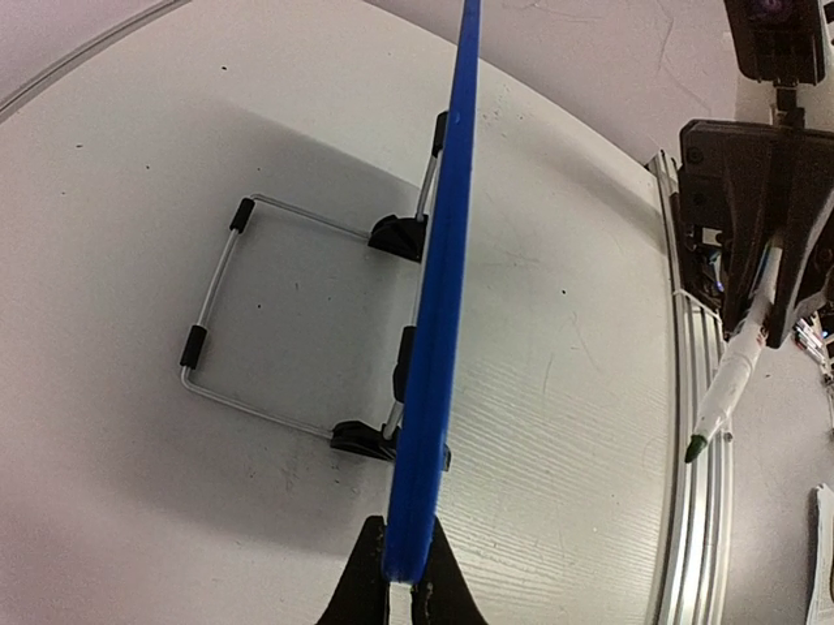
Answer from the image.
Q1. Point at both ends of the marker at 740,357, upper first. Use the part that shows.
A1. 780,246 and 686,463

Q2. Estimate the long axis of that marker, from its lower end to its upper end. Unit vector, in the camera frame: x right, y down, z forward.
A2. (0.72, -0.57, 0.40)

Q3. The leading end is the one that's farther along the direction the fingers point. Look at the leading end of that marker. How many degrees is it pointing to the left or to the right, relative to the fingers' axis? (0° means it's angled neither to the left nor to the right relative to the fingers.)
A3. 51° to the right

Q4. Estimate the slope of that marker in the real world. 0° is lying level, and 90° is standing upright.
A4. 12°

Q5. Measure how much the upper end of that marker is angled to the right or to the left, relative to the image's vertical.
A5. 23° to the right

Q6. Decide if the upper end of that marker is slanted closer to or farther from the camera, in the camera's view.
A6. farther from the camera

